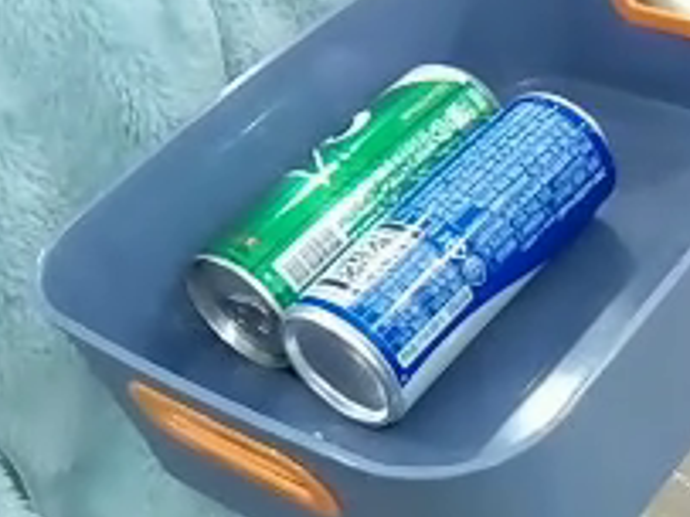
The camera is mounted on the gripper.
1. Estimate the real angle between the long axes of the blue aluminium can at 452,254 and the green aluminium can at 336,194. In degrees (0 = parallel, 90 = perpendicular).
2°.
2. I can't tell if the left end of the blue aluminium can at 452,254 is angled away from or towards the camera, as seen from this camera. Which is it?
Towards.
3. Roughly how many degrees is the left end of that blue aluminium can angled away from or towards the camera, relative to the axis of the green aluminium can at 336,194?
2° towards.
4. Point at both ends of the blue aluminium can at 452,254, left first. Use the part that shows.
317,393 and 592,120
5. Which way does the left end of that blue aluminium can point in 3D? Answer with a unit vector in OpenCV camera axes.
[-0.62, 0.62, -0.48]
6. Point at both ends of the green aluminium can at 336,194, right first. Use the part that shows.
474,73 and 203,320
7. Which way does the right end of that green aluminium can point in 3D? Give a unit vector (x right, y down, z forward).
[0.64, -0.63, 0.45]
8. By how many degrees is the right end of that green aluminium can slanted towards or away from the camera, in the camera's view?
29° away.
